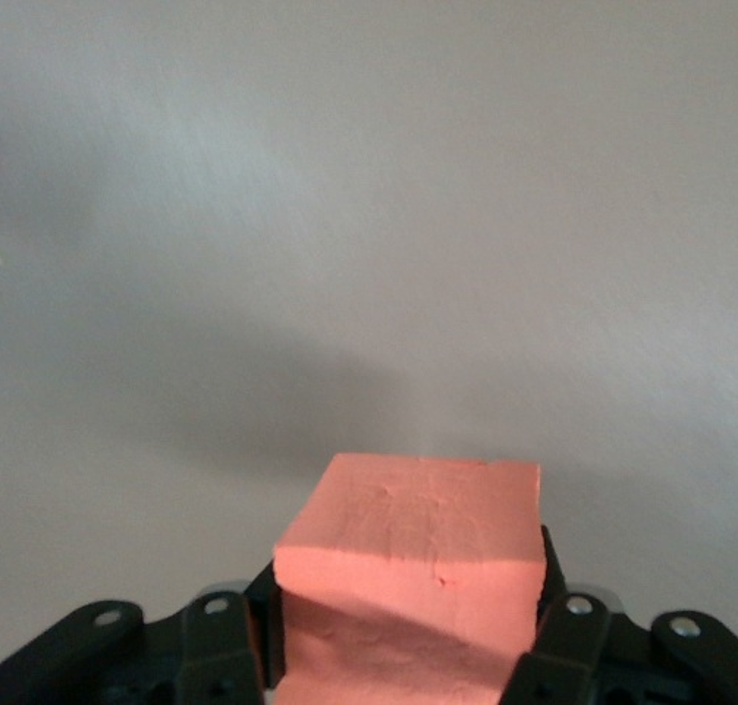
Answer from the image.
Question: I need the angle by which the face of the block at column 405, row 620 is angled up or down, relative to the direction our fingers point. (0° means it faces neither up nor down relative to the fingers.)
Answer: Down by 6 degrees

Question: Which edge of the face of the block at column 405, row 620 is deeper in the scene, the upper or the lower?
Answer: The lower edge

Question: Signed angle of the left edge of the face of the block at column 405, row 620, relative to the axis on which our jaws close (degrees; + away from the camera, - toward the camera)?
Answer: 1

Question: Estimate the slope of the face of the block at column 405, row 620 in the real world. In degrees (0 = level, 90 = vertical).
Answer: 5 degrees

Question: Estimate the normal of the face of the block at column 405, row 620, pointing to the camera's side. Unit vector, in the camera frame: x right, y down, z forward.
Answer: [-0.17, 0.18, -0.97]

